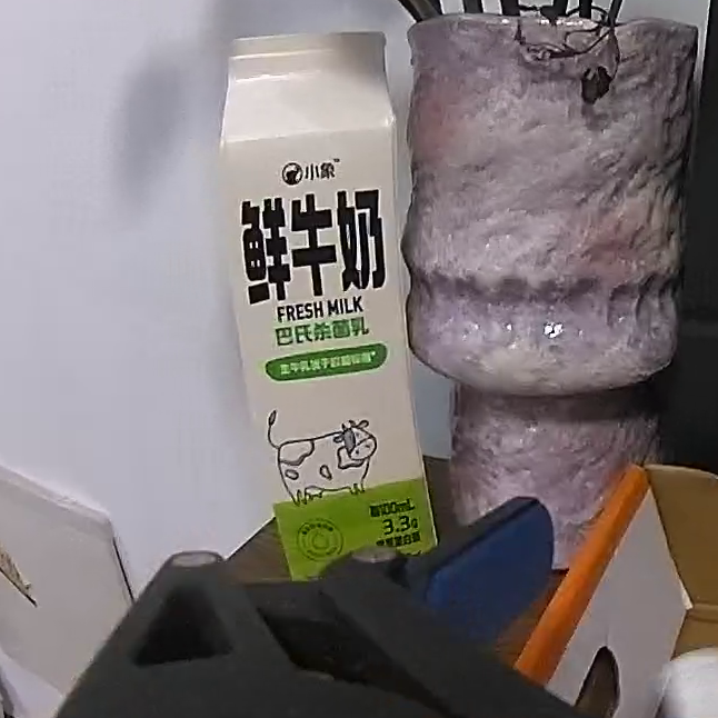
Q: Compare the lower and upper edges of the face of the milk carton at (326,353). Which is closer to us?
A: The upper edge.
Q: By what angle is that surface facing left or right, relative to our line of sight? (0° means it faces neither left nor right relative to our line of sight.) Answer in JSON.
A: {"direction": "right", "degrees": 2}
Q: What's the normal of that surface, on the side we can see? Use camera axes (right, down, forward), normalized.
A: [0.07, 0.32, -0.95]
